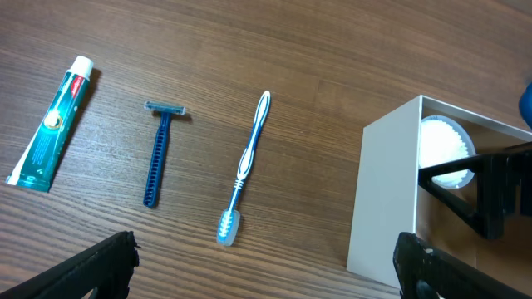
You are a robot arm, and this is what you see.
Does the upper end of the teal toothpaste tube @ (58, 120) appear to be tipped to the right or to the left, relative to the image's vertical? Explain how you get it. Ends: upper (86, 58); lower (27, 188)
Result: to the right
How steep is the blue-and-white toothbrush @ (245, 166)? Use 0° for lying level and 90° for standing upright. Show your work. Ends: upper (268, 91); lower (221, 244)
Axis, lower to upper (right, down, forward): [0.25, -0.88, 0.41]
Up: [0.22, -0.25, -0.94]
Result: 6 deg
